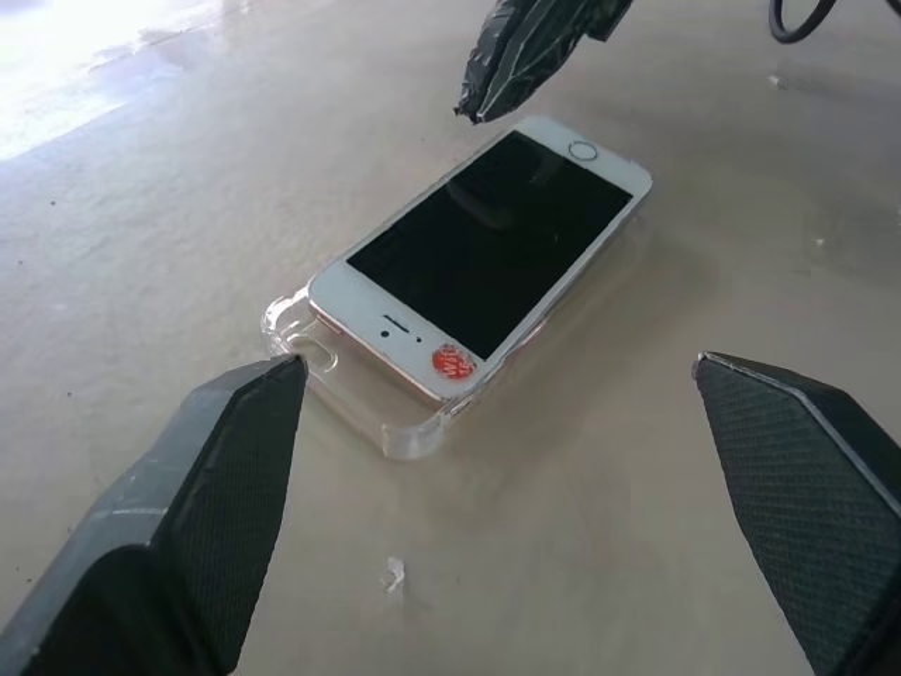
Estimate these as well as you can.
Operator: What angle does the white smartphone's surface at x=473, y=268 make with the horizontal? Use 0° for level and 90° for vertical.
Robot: 7 degrees.
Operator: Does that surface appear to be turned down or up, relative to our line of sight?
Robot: Up.
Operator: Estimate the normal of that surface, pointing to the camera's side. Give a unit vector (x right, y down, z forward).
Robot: x=0.11, y=-0.54, z=-0.83
